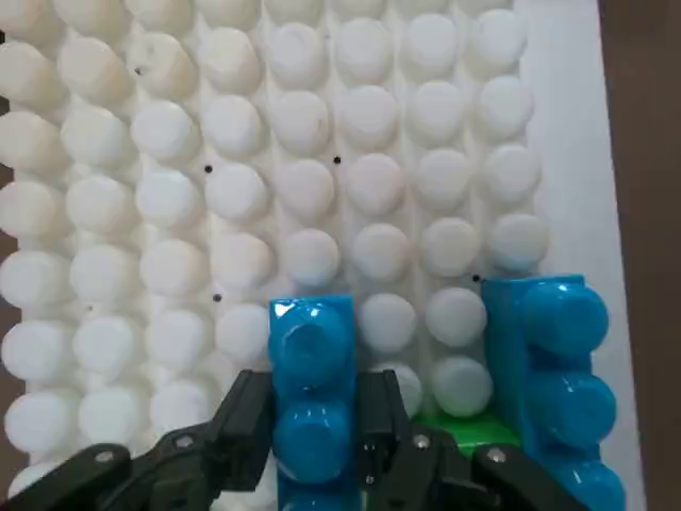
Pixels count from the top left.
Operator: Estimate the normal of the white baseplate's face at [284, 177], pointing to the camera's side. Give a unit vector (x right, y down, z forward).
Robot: [0.01, -0.04, -1.00]
